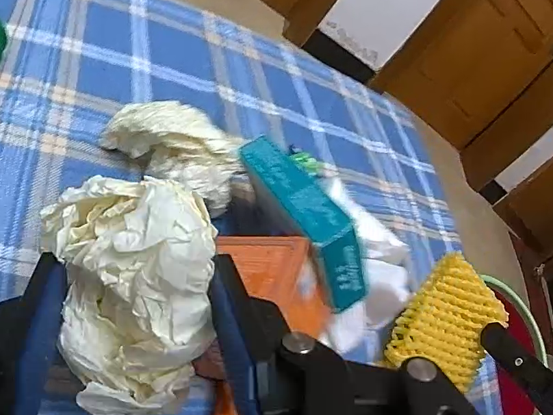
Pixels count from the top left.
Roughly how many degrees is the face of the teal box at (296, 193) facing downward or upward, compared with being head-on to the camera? Upward by 51°
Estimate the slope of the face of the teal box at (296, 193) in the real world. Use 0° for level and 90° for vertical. 47°
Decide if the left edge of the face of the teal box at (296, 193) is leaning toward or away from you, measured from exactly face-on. Away from me
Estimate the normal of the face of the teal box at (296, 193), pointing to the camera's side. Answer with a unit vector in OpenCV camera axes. (-0.18, -0.75, -0.64)
